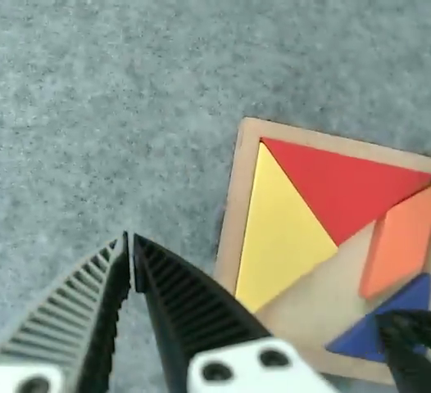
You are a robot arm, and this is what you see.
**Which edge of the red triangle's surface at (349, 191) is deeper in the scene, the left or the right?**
Right

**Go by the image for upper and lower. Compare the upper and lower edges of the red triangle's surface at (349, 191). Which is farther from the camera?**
Upper

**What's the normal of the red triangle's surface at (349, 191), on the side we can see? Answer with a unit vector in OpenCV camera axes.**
x=0.22, y=-0.15, z=-0.97

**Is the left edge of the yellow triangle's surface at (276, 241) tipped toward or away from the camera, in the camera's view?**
Toward

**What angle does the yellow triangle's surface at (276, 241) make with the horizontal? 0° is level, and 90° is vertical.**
1 degree

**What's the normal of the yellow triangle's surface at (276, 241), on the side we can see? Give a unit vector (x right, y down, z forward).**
x=0.20, y=-0.15, z=-0.97

